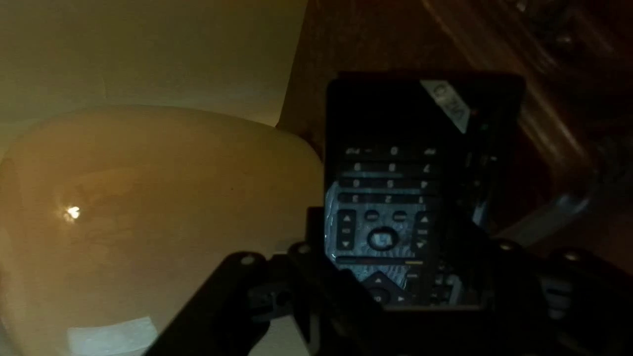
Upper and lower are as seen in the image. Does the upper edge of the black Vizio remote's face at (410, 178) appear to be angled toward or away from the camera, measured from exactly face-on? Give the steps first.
Normal (right, down, forward): [0.06, 0.38, -0.92]
Result: Toward the camera
